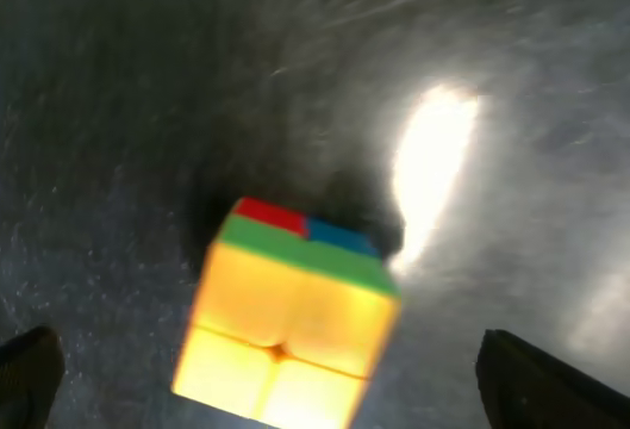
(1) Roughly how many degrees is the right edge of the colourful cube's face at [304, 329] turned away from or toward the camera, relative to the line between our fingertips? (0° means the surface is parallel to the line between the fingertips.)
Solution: toward the camera by 6 degrees
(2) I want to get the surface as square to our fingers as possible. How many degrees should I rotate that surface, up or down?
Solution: turn it down by 14 degrees
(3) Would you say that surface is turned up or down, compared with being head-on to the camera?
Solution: down
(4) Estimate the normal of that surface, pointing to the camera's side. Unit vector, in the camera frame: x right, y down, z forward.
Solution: x=0.06, y=0.23, z=-0.97
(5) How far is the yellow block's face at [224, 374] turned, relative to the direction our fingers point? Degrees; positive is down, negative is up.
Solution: -15
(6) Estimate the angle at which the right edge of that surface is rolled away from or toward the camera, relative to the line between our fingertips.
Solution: toward the camera by 6 degrees
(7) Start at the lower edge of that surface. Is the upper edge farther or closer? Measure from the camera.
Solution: closer
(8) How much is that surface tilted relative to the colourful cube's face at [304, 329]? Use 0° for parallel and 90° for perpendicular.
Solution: 1 degree
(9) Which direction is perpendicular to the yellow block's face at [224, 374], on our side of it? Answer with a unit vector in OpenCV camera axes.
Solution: x=0.04, y=0.22, z=-0.97
